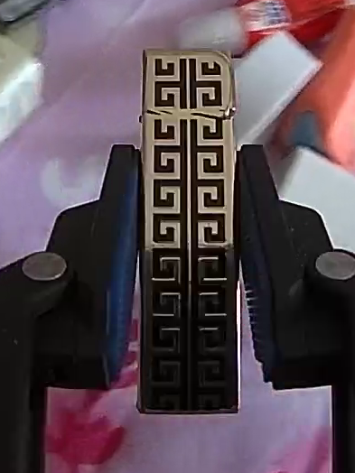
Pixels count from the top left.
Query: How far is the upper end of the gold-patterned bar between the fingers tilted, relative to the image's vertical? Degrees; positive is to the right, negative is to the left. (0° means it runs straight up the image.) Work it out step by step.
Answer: Ends: upper (187, 50); lower (191, 413)
Result: -1
